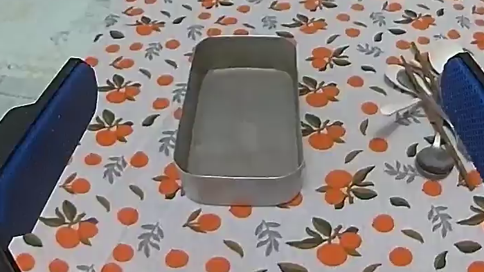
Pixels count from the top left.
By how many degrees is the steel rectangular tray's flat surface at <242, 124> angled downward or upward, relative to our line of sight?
39° up.
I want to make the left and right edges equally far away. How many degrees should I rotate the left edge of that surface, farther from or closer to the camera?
Turn it 3° closer to the camera.
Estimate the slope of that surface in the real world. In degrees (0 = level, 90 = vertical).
1°.
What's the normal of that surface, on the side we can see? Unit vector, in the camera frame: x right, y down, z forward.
(-0.04, -0.61, -0.79)
